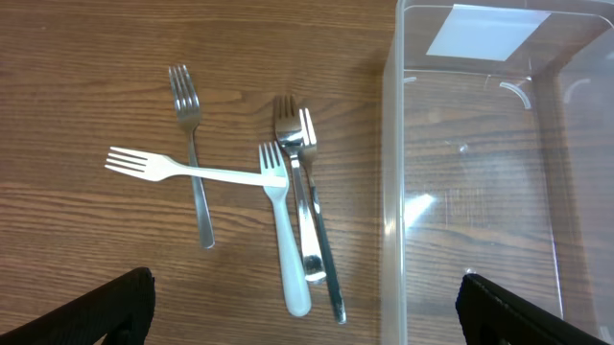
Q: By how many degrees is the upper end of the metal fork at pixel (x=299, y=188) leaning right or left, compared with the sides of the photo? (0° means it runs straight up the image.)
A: 10° left
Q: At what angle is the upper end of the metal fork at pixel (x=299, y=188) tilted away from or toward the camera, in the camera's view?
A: 9° away from the camera
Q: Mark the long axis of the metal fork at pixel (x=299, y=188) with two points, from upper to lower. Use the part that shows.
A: (x=282, y=96) and (x=316, y=283)
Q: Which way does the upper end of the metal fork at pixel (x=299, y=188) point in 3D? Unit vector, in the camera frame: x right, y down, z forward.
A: x=-0.18, y=-0.97, z=0.19
